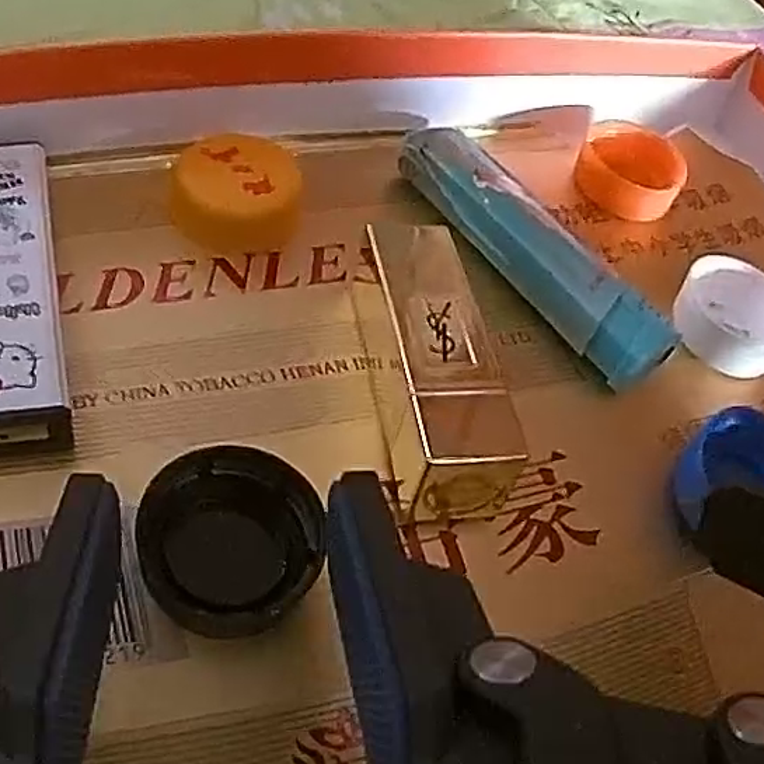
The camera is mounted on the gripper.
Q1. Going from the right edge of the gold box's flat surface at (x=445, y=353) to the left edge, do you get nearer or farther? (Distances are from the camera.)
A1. Nearer.

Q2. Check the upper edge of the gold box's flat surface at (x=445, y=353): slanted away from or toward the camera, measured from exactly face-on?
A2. Away from the camera.

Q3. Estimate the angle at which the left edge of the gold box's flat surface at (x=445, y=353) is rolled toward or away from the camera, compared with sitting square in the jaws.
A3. 3 degrees toward the camera.

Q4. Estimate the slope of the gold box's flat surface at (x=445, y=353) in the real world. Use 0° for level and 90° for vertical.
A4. 5 degrees.

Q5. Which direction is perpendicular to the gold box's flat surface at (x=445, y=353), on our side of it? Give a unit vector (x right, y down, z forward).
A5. (0.18, -0.64, -0.75)

